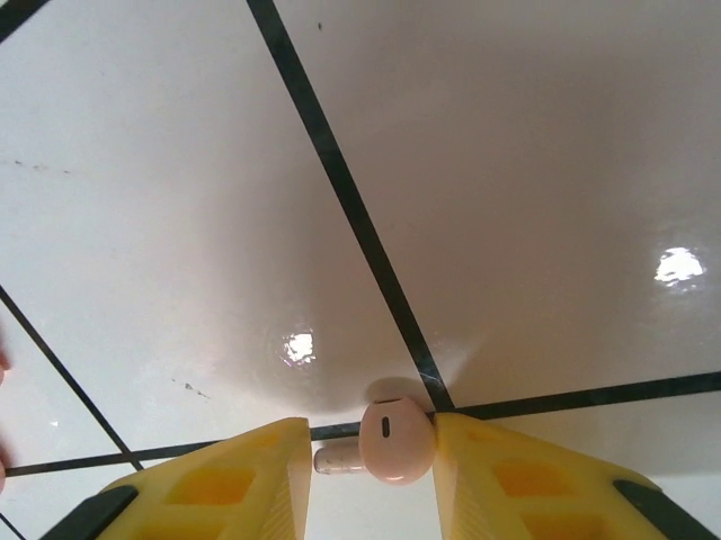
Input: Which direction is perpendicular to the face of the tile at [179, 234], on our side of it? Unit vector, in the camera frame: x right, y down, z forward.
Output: (-0.27, 0.44, -0.85)
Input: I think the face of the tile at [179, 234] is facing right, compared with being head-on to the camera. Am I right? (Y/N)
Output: N
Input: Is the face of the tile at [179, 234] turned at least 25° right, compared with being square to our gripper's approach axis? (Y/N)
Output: N
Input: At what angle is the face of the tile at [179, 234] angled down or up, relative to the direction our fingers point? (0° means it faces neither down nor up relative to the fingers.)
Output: Down by 1°
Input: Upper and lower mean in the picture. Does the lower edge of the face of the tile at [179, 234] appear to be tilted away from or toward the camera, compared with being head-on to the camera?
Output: Away from the camera
